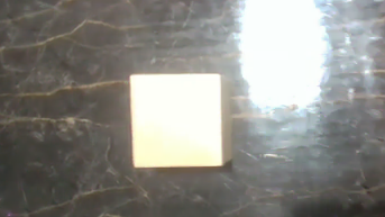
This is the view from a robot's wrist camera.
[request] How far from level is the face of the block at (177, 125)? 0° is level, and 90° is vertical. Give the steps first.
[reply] Normal (right, down, forward): (-0.20, -0.05, -0.98)
Up: (-0.20, -0.03, -0.98)
Result: 1°
